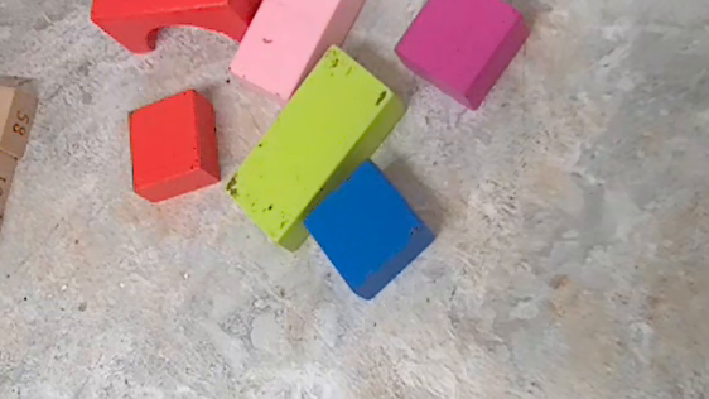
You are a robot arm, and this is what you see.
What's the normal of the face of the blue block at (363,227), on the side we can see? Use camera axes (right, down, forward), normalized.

[-0.25, -0.24, -0.94]

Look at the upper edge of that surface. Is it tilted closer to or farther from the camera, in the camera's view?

farther

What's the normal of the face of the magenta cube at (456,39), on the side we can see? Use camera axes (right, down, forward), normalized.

[-0.36, -0.22, -0.91]

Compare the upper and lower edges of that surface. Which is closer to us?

lower

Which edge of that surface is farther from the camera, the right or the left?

left

